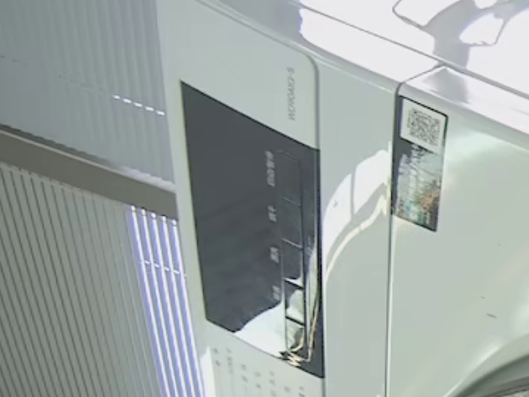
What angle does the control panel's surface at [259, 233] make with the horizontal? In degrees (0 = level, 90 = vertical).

84°

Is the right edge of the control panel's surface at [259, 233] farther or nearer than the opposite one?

nearer

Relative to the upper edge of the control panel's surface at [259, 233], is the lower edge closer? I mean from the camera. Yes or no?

no

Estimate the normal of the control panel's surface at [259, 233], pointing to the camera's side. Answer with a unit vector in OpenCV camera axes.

(-0.67, 0.34, -0.66)

